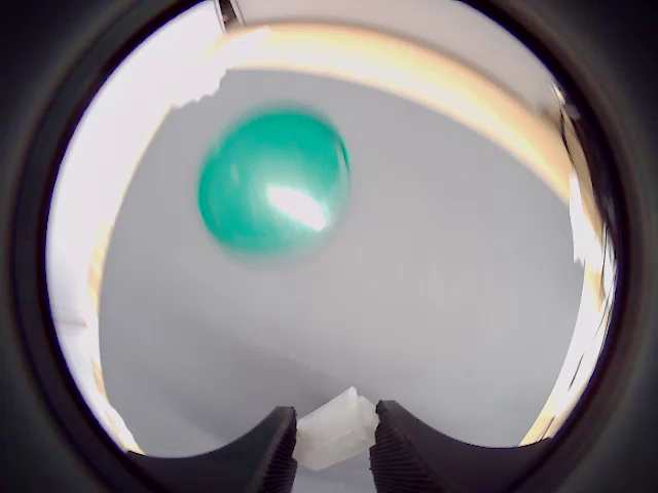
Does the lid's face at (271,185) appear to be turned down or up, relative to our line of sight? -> up
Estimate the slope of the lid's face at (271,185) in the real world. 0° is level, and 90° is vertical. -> 1 deg
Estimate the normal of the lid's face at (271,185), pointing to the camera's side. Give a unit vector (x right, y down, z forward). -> [-0.04, -0.16, -0.99]
